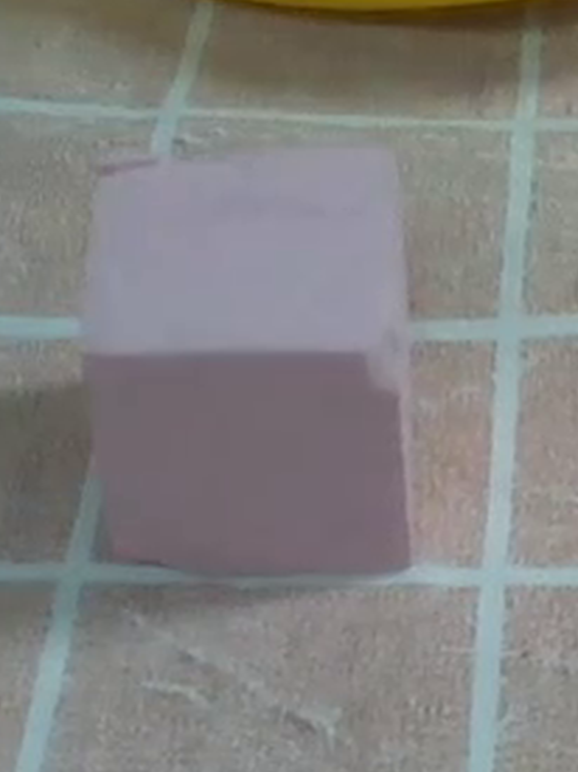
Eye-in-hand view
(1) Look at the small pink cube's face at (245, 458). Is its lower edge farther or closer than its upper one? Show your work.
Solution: Normal (right, down, forward): [-0.10, 0.69, -0.71]
Result: farther
